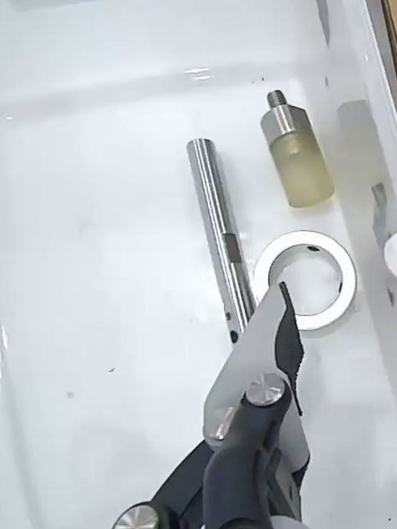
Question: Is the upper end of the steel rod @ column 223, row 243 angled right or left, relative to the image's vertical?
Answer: left

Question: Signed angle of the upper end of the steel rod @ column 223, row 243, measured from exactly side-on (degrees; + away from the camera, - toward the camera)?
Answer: 20

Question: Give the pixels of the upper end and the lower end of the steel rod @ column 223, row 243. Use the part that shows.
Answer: column 197, row 139 and column 247, row 338

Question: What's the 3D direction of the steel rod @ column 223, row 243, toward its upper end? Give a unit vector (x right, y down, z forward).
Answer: [-0.19, -0.94, 0.29]

